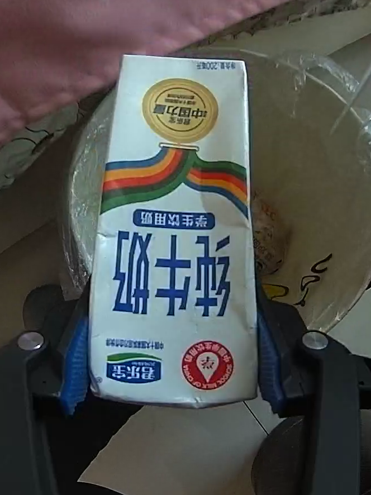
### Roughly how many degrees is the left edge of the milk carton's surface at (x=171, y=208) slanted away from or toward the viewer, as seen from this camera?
1° toward

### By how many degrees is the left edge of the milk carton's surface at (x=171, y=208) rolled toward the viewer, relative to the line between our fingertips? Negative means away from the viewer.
0

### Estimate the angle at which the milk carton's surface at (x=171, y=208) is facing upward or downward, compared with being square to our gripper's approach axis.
35° up

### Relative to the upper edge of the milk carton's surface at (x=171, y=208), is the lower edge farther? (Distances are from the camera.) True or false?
false

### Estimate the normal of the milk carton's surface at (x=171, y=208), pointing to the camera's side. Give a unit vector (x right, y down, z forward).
x=0.05, y=-0.18, z=-0.98

